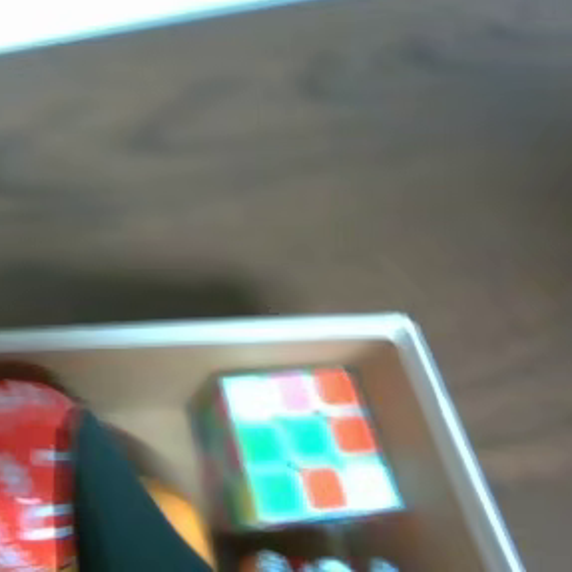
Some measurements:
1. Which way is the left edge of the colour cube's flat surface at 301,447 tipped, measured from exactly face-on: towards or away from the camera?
towards the camera
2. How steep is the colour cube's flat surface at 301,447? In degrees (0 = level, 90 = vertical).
1°
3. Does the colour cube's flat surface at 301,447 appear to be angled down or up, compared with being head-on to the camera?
up
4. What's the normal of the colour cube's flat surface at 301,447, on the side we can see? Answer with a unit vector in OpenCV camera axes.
x=0.35, y=-0.45, z=-0.82
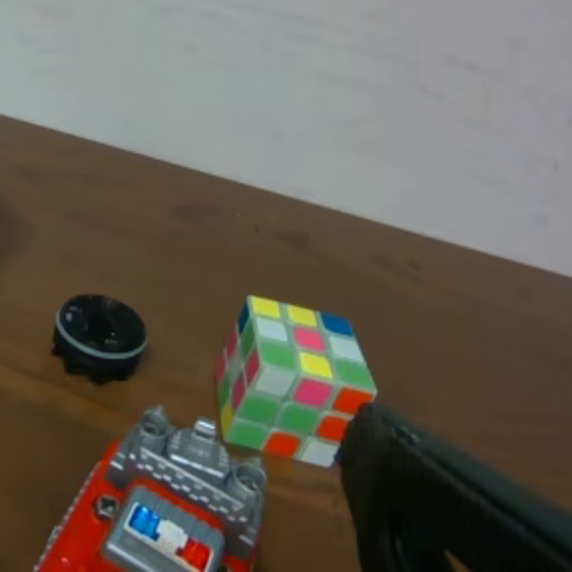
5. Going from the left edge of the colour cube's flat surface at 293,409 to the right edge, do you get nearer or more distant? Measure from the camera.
more distant
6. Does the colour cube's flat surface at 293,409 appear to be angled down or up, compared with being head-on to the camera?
down
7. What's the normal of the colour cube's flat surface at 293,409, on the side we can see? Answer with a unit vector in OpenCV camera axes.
x=0.14, y=0.60, z=-0.79
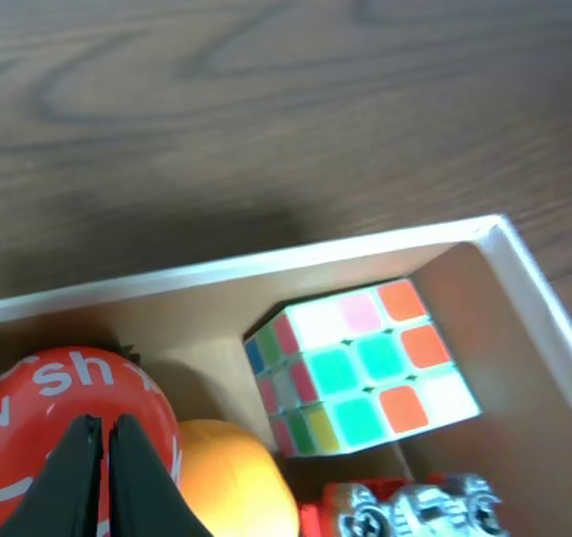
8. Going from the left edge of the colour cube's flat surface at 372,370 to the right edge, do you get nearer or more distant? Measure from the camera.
more distant
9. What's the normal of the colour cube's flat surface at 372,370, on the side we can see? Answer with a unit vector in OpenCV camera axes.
x=0.35, y=-0.39, z=-0.85
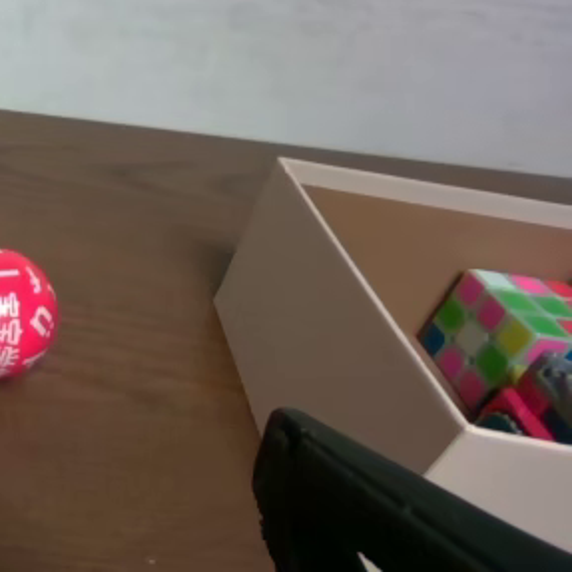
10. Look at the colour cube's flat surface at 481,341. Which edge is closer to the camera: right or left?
the right edge
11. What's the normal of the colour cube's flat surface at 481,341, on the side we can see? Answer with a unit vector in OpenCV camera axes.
x=-0.88, y=-0.16, z=-0.44
